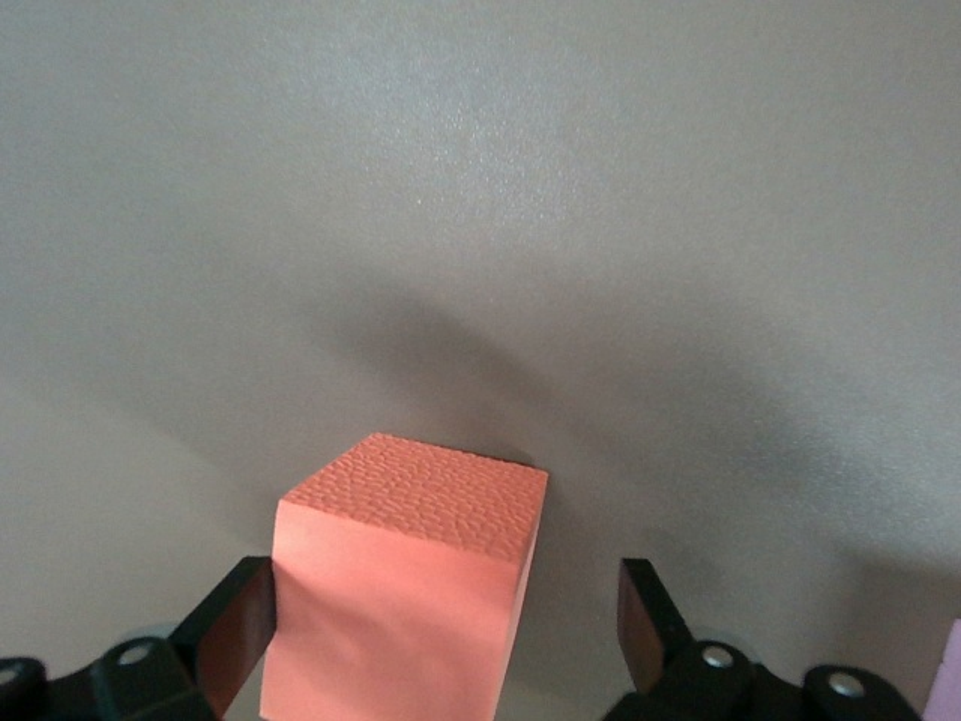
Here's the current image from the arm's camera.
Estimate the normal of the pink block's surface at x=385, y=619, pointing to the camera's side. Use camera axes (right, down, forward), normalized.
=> (-0.14, 0.14, -0.98)
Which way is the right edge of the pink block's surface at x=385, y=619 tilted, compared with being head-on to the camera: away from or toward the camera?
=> Toward
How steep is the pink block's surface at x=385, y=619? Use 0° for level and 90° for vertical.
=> 3 degrees
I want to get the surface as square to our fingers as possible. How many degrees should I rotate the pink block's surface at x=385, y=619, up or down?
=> Turn it 4 degrees up
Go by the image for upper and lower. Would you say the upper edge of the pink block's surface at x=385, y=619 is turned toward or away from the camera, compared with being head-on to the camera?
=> Toward
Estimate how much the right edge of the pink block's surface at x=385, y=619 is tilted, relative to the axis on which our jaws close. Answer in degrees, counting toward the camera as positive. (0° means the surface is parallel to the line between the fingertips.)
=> 8
